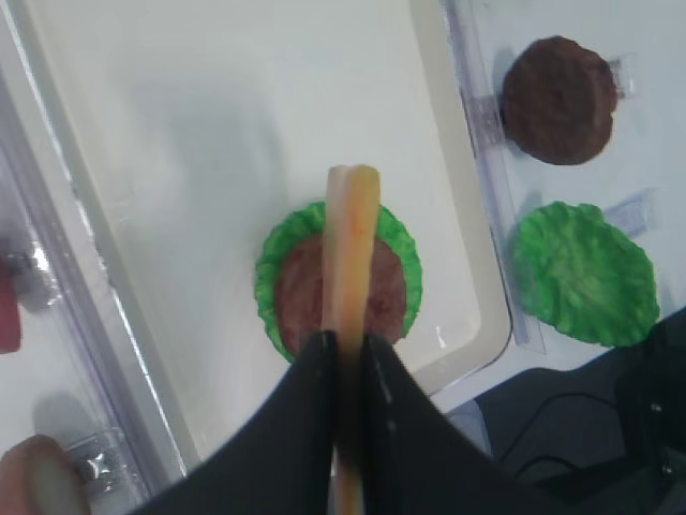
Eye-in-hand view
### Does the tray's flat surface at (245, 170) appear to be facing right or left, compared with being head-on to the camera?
right

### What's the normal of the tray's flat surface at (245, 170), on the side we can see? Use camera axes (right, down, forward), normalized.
x=0.38, y=0.14, z=-0.91

